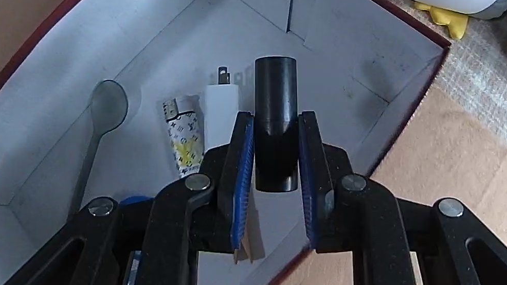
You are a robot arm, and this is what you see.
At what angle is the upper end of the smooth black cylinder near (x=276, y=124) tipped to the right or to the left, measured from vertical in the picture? 1 degree left
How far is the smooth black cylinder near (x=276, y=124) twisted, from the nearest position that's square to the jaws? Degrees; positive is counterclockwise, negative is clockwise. 1
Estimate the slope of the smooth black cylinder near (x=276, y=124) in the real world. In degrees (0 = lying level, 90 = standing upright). 7 degrees
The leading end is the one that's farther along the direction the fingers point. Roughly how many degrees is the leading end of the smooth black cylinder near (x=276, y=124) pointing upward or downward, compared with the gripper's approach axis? 55 degrees up
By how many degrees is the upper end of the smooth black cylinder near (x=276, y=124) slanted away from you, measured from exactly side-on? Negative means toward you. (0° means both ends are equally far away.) 5
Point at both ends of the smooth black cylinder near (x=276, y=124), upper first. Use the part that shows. (x=274, y=56) and (x=277, y=192)
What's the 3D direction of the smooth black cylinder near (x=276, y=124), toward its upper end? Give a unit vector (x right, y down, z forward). x=0.00, y=-1.00, z=0.03
